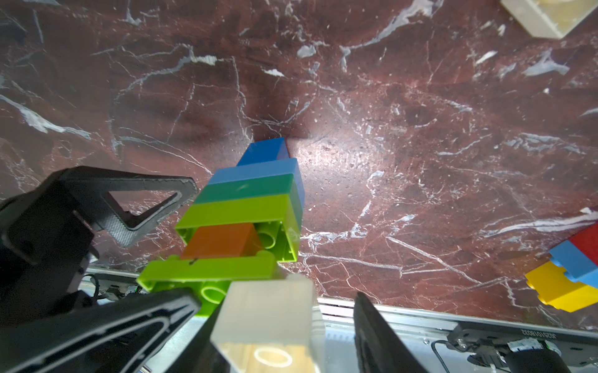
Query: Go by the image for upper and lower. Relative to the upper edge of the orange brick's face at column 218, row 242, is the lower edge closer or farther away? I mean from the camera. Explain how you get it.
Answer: Normal (right, down, forward): (-0.15, -0.79, -0.60)
Result: closer
